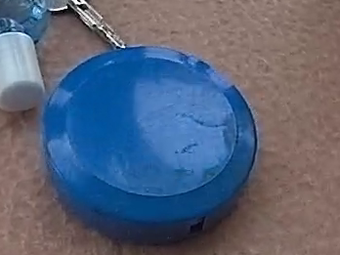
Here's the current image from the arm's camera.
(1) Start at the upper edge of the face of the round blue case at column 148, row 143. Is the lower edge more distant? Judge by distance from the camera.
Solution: no
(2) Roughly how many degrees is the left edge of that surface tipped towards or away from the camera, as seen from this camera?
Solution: towards by 6 degrees
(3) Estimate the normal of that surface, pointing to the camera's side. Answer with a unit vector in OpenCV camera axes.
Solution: x=0.11, y=-0.55, z=-0.83
